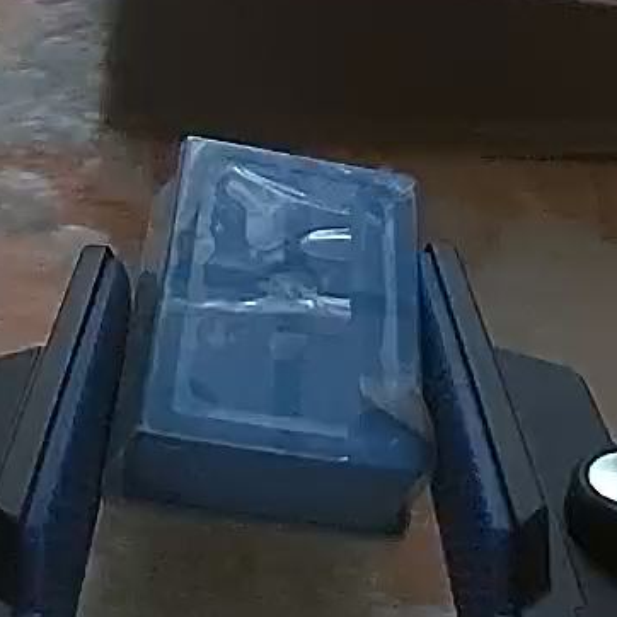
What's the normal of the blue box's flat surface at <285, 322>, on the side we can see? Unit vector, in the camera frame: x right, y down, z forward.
x=0.15, y=-0.55, z=-0.82
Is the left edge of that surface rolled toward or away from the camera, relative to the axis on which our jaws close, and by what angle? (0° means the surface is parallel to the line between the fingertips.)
6 degrees toward.
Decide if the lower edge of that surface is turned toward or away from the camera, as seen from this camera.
Toward.
